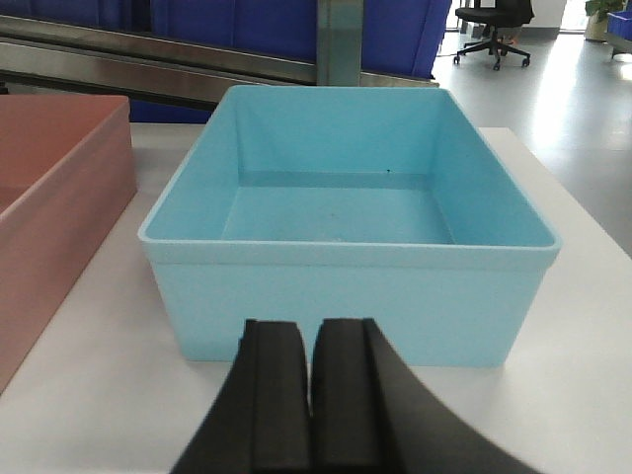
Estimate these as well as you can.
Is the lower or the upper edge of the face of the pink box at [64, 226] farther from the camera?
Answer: Lower
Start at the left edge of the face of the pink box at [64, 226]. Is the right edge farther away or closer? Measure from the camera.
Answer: Farther away
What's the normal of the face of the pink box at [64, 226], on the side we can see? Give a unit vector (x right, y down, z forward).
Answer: (0.99, 0.10, 0.06)
